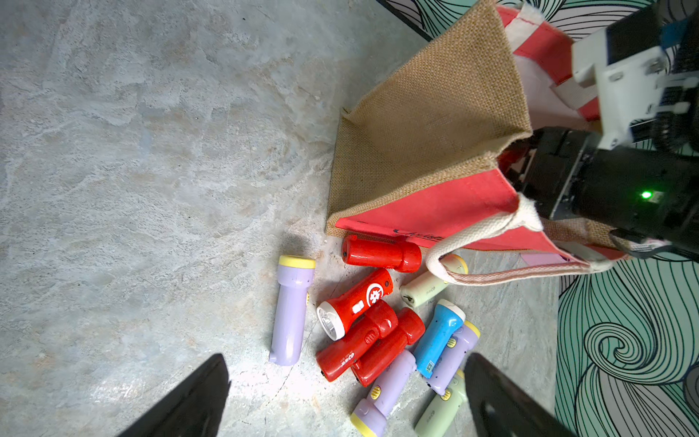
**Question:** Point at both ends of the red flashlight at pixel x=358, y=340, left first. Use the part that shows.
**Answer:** x=322, y=373 and x=392, y=309

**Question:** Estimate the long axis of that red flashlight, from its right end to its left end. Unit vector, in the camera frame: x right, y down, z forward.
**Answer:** [-0.78, 0.49, -0.38]

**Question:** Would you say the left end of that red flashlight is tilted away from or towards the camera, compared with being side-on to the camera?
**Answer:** towards the camera

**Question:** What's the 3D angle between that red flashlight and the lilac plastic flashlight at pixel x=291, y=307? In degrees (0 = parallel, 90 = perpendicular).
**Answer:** 55 degrees

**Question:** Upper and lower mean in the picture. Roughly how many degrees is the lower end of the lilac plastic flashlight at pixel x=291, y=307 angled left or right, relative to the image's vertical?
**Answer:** left by 6 degrees

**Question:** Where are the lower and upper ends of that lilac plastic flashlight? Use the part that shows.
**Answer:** x=285, y=365 and x=296, y=256

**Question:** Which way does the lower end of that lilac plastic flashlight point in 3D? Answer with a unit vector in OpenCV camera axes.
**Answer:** [-0.11, 0.99, 0.00]

